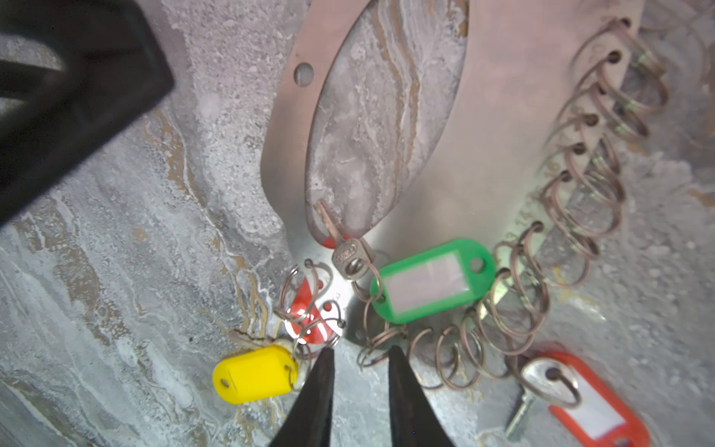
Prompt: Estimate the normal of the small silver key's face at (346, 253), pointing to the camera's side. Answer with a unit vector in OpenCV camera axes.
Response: x=-0.18, y=0.10, z=-0.98

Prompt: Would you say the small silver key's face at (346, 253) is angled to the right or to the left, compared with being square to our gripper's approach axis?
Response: to the left

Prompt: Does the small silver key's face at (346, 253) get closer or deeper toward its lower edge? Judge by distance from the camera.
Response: deeper

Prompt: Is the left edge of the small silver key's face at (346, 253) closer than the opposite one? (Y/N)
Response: N

